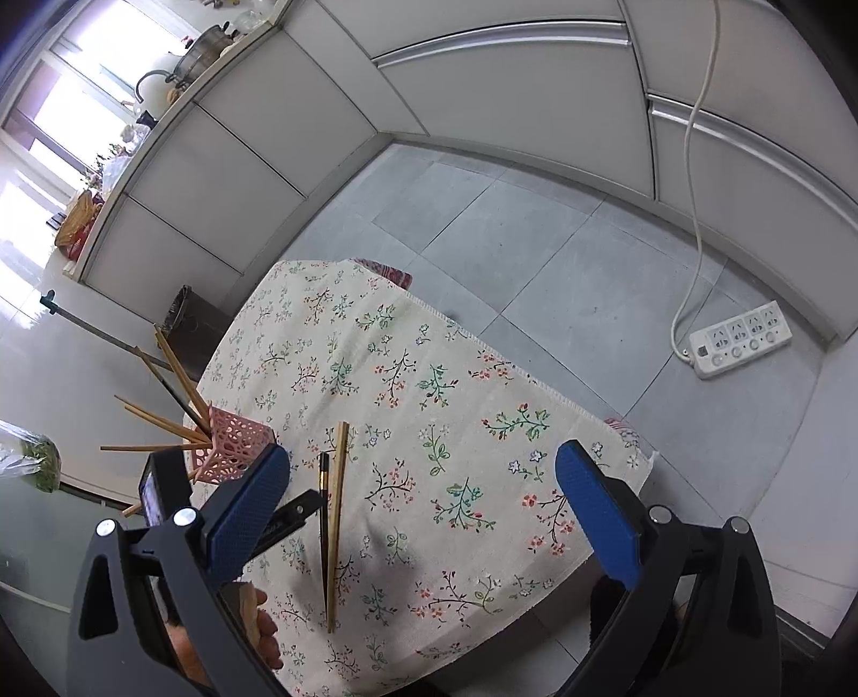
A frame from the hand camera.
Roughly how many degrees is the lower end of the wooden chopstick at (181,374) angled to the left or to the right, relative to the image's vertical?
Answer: right by 31°
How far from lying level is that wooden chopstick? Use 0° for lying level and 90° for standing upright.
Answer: 55°
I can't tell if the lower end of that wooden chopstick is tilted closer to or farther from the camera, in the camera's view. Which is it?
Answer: farther
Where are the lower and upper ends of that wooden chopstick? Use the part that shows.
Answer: (211,421) and (154,325)
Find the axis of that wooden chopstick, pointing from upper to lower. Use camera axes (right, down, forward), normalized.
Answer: (0.27, 0.84, 0.47)
